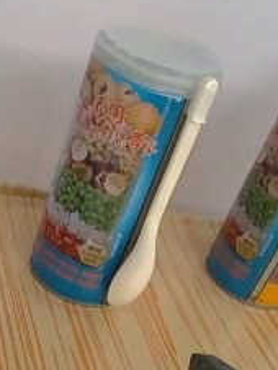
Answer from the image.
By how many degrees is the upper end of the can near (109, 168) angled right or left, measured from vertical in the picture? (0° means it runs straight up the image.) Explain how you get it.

Ends: upper (155, 27); lower (66, 299)
Result: 18° right

